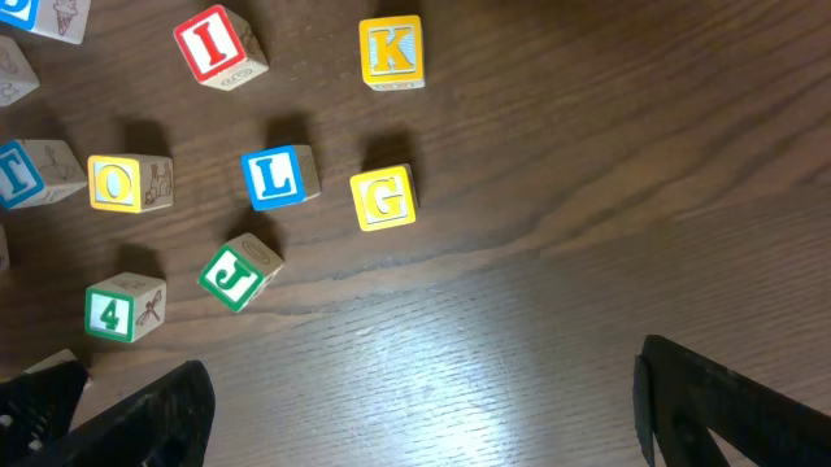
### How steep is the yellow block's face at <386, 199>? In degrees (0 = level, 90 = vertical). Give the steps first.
Normal (right, down, forward): [-0.06, 0.20, -0.98]
Up: [-0.06, 0.20, -0.98]
Result: 0°

